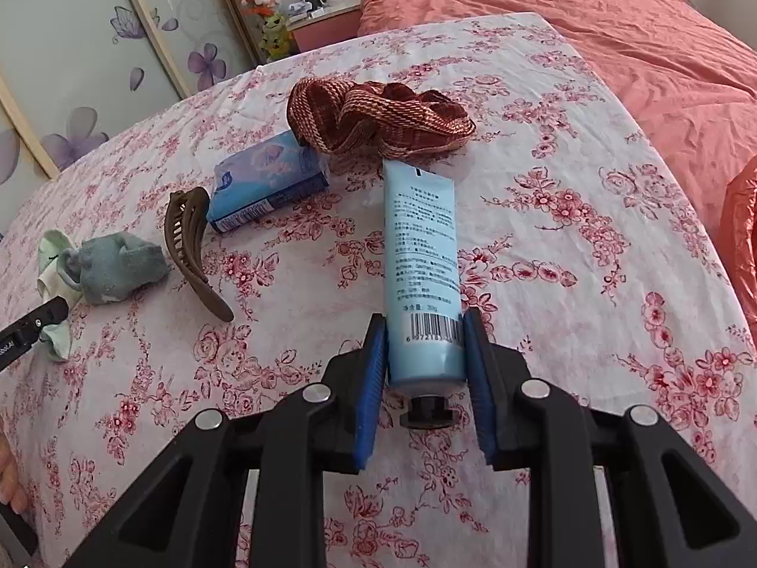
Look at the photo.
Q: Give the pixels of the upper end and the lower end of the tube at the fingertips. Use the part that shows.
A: [414, 158] and [432, 428]
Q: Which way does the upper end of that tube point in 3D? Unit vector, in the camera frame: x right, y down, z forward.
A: x=0.01, y=-0.87, z=0.50
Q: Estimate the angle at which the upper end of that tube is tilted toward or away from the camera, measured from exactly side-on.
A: Away by 33°.
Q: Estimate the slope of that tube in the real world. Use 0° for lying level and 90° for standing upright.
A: 2°.
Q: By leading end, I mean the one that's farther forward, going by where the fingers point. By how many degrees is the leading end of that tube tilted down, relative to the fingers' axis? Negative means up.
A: -37
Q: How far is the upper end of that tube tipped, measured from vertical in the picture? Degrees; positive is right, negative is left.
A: -4
